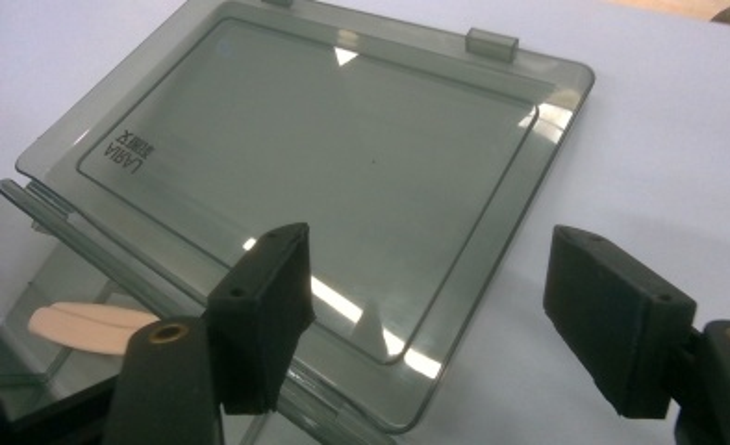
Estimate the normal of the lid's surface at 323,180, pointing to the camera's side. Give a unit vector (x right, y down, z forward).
[-0.32, -0.33, -0.89]
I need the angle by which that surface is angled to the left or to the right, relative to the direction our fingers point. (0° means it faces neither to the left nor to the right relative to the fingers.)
19 degrees left.
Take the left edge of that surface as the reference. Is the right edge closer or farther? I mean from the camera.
Closer.
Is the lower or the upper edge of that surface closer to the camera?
Lower.
